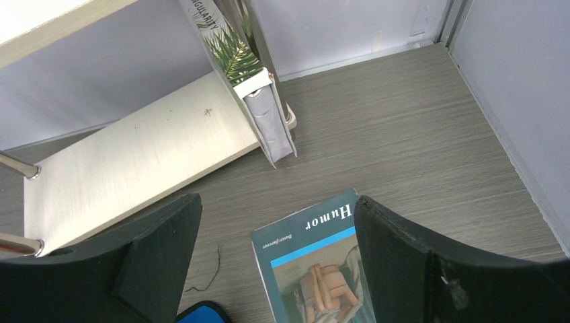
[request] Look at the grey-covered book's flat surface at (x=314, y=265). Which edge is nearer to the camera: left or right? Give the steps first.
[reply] Normal (right, down, forward): [-0.25, -0.46, -0.85]
Result: the right edge
